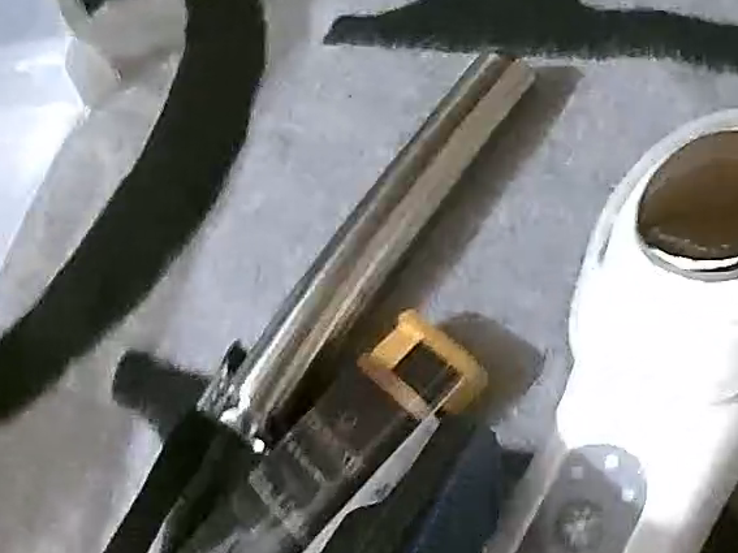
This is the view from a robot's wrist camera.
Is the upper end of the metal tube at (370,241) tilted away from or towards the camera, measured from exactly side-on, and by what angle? away by 20 degrees
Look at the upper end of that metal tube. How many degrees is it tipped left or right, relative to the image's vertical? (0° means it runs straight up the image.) right by 38 degrees
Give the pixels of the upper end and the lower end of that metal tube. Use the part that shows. (521,59) and (233,432)
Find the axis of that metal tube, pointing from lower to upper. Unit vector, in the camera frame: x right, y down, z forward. x=0.59, y=-0.76, z=0.29
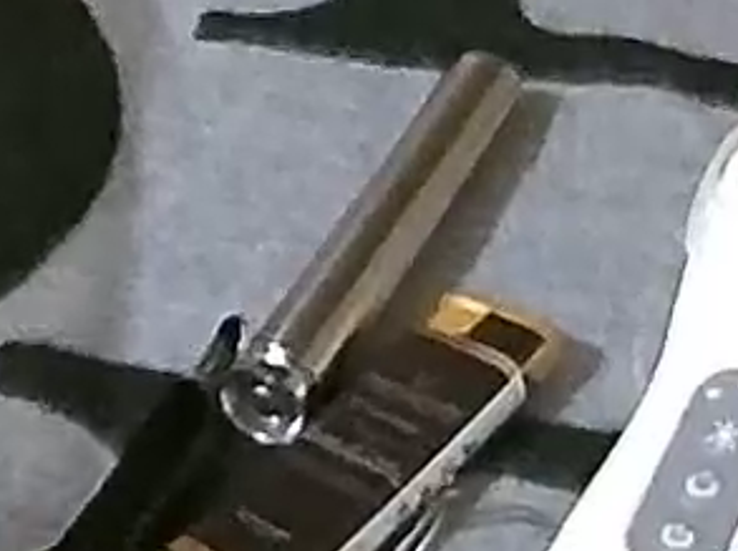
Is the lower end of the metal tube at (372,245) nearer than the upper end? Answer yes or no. yes
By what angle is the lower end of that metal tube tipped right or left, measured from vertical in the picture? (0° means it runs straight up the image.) left by 36 degrees
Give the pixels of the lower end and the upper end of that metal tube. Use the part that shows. (239,427) and (501,60)
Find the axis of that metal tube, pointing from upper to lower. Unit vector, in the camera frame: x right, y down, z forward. x=-0.41, y=0.58, z=-0.70
